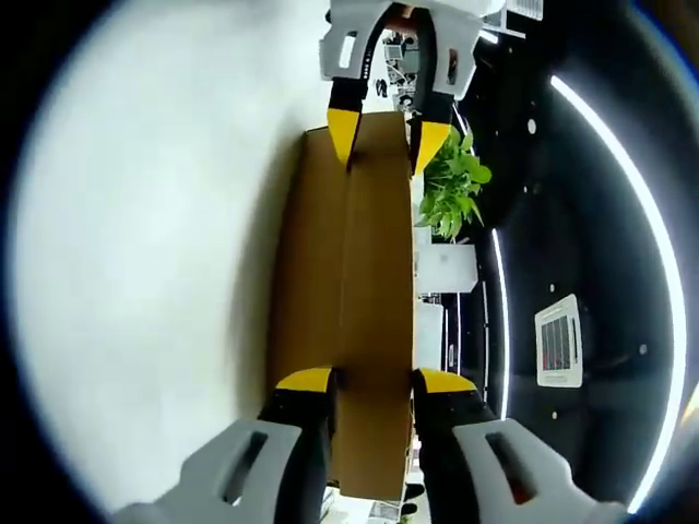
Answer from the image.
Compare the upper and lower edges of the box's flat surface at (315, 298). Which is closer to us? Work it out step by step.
Normal (right, down, forward): (-0.36, -0.34, -0.87)
Result: lower
